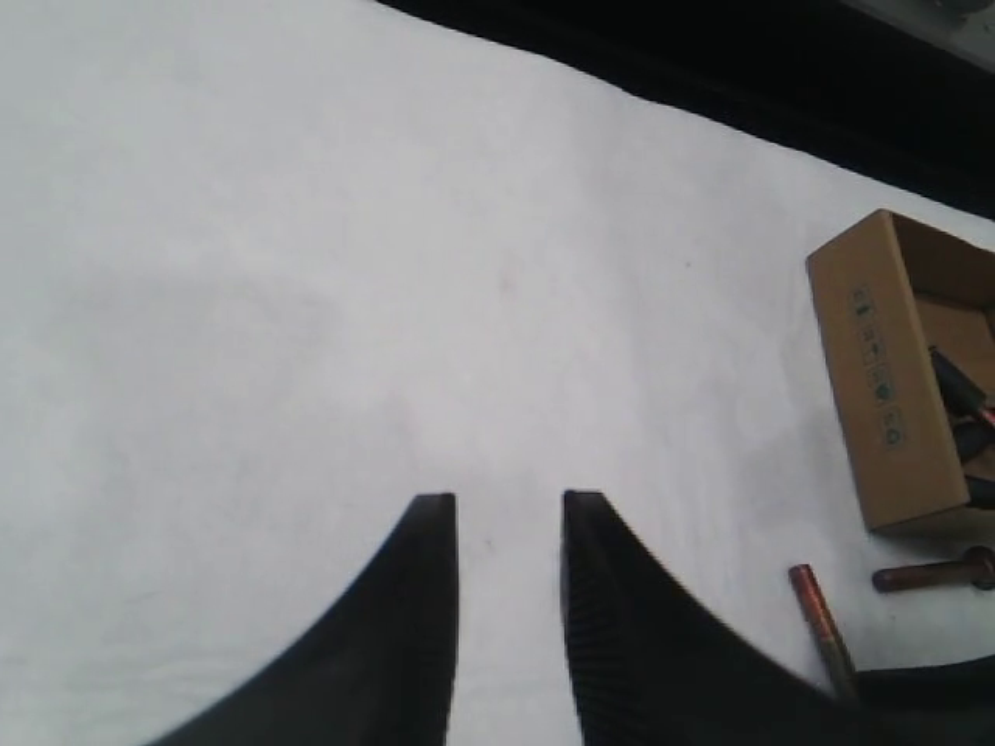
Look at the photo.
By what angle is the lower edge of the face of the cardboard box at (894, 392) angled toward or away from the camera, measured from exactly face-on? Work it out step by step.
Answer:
Normal (right, down, forward): x=-0.90, y=-0.17, z=-0.39
Result: Toward the camera by 11 degrees.
